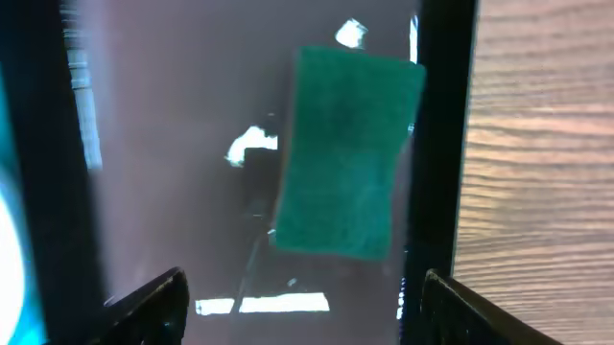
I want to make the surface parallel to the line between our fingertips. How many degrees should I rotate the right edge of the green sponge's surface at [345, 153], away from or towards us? turn it towards us by 2 degrees
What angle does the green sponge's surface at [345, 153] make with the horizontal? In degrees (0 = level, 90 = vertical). 1 degree
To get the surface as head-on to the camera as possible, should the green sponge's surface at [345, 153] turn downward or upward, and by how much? turn it up by 8 degrees
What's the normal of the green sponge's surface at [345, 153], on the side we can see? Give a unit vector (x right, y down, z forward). [0.03, 0.19, -0.98]
